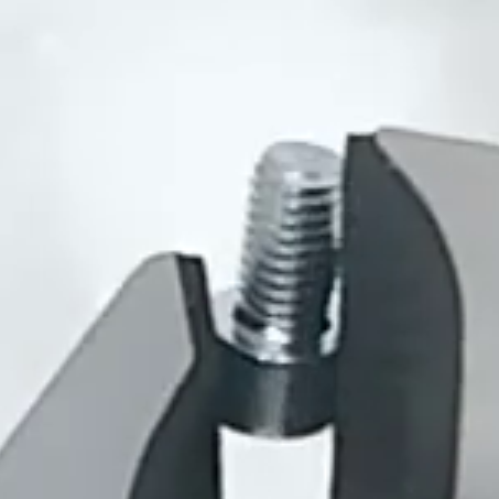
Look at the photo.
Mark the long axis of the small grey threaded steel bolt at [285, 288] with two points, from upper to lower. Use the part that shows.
[298, 140] and [272, 439]
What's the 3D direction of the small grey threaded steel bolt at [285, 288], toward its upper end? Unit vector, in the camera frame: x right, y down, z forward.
(0.09, -0.98, 0.20)
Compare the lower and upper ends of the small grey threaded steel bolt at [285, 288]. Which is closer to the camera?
lower
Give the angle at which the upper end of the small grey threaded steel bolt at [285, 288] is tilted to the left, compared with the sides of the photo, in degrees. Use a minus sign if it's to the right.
-5
